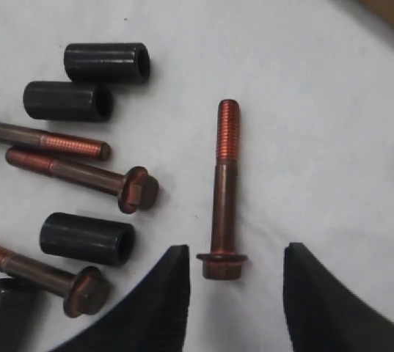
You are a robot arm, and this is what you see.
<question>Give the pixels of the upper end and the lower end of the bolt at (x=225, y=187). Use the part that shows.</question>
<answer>(x=228, y=99) and (x=221, y=279)</answer>
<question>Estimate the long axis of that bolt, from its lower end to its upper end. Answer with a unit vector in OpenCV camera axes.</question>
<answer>x=0.05, y=-0.98, z=0.16</answer>
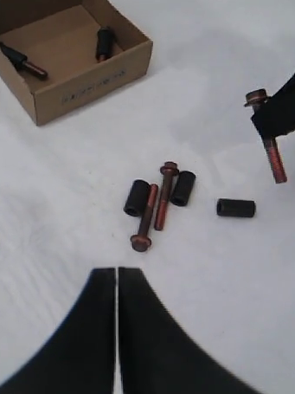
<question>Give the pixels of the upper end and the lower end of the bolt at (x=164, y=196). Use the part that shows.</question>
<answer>(x=171, y=162) and (x=158, y=230)</answer>
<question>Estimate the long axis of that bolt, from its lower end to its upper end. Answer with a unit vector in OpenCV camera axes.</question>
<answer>x=0.18, y=-0.86, z=0.48</answer>
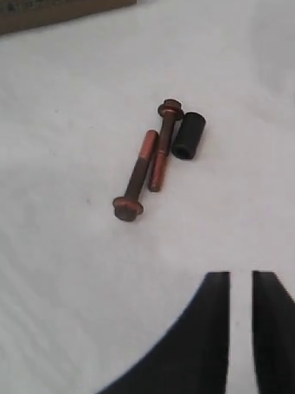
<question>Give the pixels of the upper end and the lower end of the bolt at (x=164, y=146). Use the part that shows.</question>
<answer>(x=173, y=99) and (x=155, y=192)</answer>
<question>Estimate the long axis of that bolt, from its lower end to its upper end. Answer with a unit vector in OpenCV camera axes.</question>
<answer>x=0.18, y=-0.89, z=0.43</answer>
